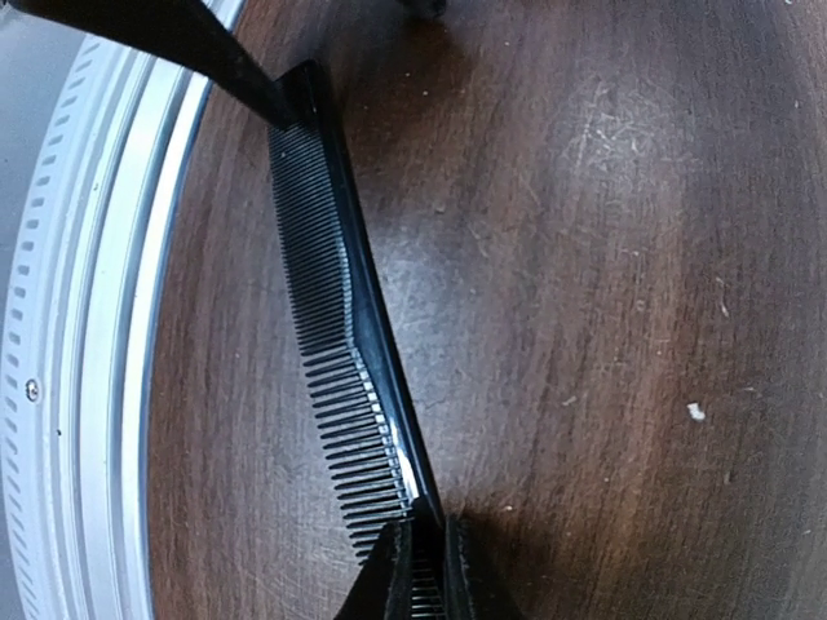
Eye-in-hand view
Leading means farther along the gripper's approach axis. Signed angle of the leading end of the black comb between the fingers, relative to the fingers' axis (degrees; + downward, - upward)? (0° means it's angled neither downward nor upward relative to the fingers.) -57
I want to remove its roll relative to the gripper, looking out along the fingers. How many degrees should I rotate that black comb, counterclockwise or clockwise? Turn it CW by 16°.
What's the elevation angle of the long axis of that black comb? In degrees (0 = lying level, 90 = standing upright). 0°.
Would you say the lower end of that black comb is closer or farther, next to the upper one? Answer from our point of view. Closer.
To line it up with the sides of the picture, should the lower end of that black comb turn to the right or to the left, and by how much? Turn it left by 12°.
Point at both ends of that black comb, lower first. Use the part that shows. <400, 550> and <292, 64>
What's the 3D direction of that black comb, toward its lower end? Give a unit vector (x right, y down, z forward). [0.24, 0.96, -0.17]
